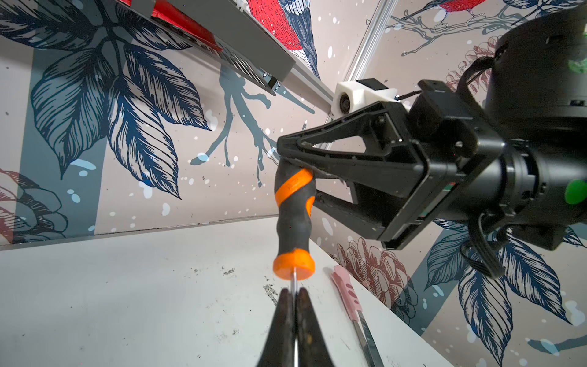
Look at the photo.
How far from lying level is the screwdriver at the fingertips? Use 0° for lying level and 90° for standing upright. 33 degrees.
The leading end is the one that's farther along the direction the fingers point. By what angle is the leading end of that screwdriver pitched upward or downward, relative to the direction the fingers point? 24 degrees up.
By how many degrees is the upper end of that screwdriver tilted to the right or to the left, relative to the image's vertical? 1 degree right.
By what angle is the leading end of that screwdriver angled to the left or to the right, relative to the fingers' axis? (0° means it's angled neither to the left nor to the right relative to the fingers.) 2 degrees right.
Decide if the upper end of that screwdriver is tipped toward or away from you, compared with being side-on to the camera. Away.
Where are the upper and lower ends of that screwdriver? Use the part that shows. (295, 158) and (292, 299)
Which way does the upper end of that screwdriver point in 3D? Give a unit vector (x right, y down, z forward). (0.02, -0.78, 0.62)
